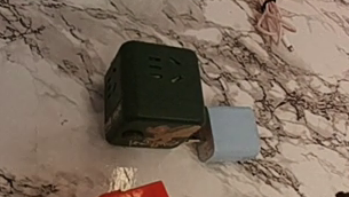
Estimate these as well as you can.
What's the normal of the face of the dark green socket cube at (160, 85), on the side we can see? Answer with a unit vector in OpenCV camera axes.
[0.39, -0.38, -0.84]
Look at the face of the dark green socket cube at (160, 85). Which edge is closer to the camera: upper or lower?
the lower edge
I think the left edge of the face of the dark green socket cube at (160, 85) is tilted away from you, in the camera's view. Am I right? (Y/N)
N
